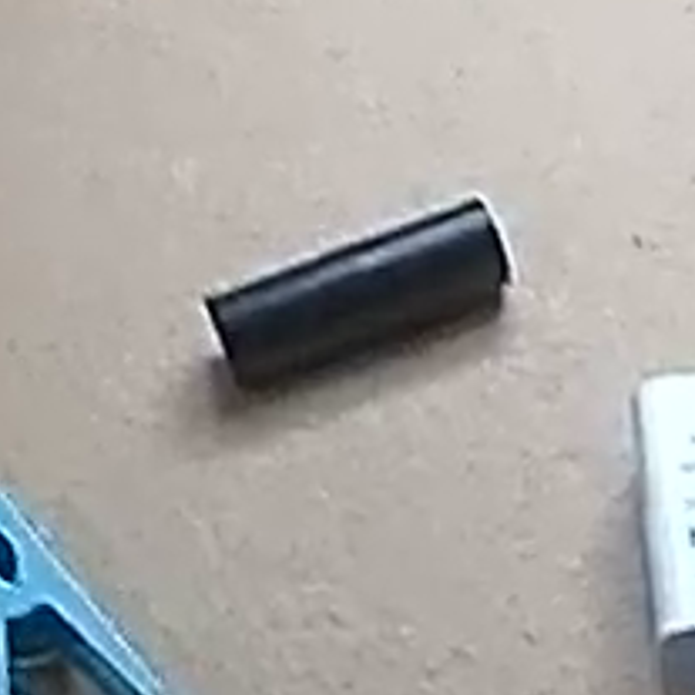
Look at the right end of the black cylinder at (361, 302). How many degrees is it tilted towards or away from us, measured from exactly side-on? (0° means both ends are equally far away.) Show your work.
Ends: right (508, 245); left (213, 358)
Axis, left to right (right, down, forward): [0.93, -0.36, 0.09]
Result: 6° away
